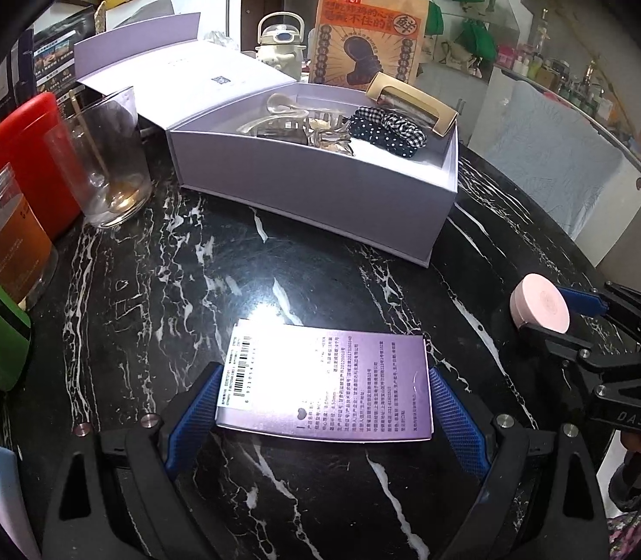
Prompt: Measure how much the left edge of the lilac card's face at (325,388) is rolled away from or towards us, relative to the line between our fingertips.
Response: 1 deg towards

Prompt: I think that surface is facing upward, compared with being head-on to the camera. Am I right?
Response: yes

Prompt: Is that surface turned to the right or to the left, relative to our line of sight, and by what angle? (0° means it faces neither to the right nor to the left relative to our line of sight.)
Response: 2 deg right

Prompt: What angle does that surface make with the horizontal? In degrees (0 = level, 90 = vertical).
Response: 2 deg

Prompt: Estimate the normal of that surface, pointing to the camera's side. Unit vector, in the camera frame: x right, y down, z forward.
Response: x=0.02, y=-0.61, z=-0.79

